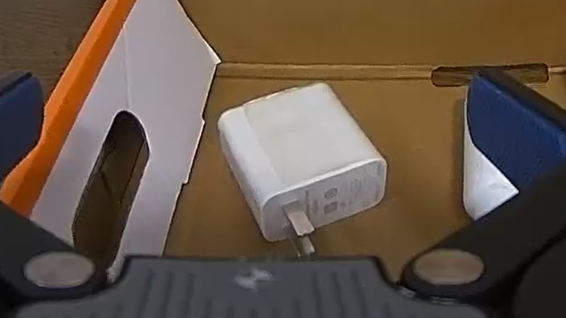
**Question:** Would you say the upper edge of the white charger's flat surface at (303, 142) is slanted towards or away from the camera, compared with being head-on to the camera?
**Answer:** away from the camera

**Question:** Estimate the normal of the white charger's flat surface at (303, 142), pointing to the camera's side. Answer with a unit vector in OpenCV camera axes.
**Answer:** (-0.05, -0.65, -0.75)

